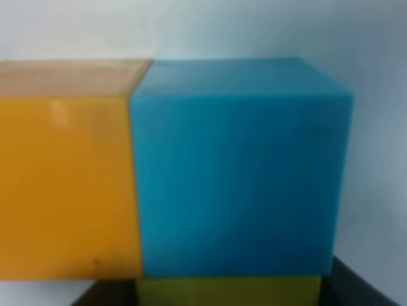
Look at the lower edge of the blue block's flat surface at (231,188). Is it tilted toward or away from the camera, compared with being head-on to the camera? away
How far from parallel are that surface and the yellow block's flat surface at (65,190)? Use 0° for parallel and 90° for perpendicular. 3°
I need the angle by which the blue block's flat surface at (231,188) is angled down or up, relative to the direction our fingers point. down by 1°
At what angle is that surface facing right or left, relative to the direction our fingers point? right by 3°
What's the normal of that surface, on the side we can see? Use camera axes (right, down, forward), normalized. x=0.06, y=0.38, z=-0.92
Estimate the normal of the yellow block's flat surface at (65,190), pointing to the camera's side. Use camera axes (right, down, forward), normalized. x=0.02, y=0.39, z=-0.92
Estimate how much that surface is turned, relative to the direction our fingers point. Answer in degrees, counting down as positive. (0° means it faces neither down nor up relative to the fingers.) 1
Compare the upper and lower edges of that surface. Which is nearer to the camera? upper
